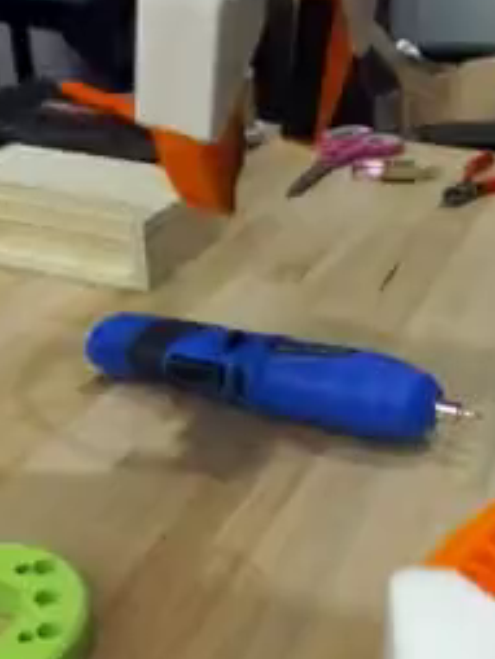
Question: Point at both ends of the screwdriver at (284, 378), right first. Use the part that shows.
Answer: (474, 420) and (88, 334)

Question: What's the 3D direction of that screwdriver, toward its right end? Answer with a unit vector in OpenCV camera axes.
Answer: [0.88, 0.18, -0.44]

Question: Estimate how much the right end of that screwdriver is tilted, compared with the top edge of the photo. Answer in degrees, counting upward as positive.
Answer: -13

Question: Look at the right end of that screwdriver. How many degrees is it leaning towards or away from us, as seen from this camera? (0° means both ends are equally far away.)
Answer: Towards by 25 degrees.

